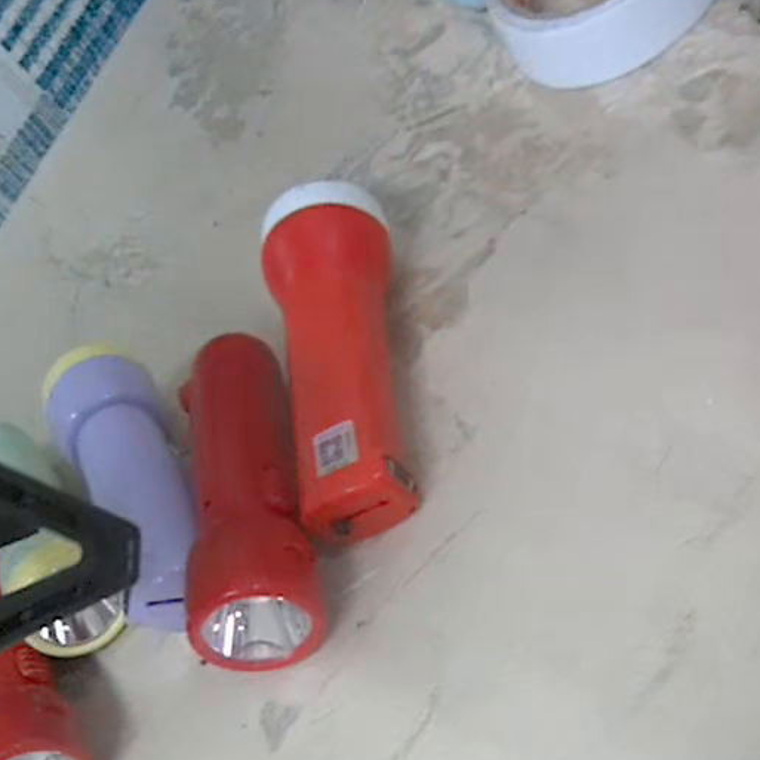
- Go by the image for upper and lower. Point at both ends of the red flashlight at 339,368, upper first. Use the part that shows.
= 321,182 and 355,539
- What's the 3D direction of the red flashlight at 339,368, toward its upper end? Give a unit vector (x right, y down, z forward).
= (-0.10, -0.82, 0.57)
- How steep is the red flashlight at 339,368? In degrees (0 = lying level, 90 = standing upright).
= 7 degrees
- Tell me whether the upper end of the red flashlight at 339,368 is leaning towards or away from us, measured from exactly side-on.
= Away
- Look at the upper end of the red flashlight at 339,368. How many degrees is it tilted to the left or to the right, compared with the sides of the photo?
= Left by 6 degrees
